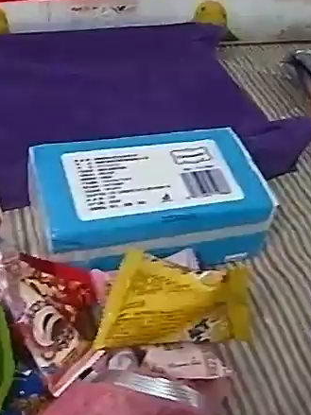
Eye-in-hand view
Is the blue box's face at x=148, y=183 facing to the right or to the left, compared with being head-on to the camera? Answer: right
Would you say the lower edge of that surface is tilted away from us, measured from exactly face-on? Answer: no
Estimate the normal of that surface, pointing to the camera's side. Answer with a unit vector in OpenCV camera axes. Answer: (0.14, -0.68, -0.72)
